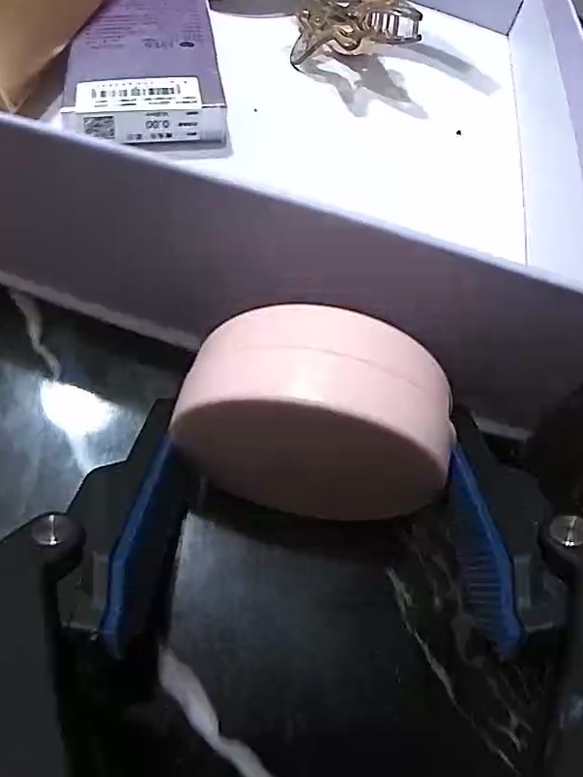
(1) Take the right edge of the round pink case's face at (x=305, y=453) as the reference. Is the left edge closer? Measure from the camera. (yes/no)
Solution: no
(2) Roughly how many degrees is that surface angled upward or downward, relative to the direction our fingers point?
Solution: down by 31°
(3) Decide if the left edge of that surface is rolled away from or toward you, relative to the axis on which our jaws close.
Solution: away
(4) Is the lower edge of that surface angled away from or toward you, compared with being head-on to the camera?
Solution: away
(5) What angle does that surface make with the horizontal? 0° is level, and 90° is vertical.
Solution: 85°
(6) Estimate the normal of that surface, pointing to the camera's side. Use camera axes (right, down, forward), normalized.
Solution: [-0.20, 0.84, -0.51]
